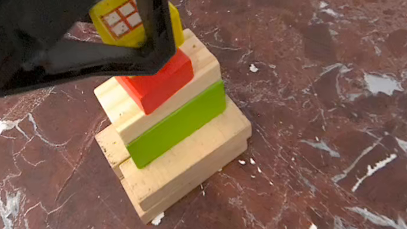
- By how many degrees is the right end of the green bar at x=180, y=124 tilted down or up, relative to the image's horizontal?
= 36° up
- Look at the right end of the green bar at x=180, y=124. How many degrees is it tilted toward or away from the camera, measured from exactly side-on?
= 8° away
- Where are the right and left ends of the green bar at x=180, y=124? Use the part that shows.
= x=227, y=90 and x=132, y=159
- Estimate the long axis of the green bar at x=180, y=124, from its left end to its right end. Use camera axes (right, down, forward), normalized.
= (0.81, -0.55, 0.19)
